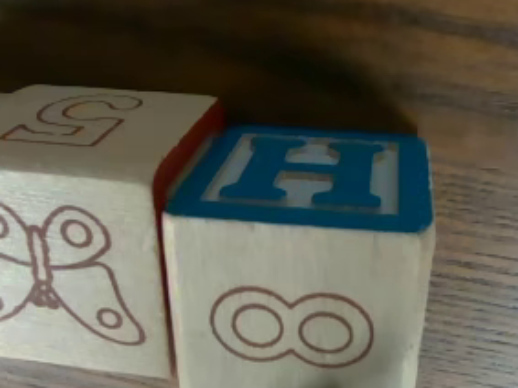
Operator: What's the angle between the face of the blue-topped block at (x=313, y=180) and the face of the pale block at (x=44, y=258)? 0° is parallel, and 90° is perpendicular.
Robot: 88°
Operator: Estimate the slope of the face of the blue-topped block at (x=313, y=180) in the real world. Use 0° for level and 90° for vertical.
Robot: 88°
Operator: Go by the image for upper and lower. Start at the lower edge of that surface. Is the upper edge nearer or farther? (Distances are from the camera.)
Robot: farther
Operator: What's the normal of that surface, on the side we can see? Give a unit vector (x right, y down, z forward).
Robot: [-0.02, -0.89, -0.47]
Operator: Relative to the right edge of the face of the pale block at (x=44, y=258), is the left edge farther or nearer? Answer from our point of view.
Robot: farther
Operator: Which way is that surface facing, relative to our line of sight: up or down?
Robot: down
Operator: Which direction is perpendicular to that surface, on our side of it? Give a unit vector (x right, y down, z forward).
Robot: [-0.20, 0.42, -0.88]
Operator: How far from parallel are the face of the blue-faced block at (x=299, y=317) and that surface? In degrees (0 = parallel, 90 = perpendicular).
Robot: 1°
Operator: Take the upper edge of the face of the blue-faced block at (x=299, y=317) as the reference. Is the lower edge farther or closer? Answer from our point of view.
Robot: farther
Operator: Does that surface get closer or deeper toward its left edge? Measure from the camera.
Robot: deeper
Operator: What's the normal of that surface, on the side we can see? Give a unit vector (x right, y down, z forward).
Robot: [-0.18, 0.42, -0.89]
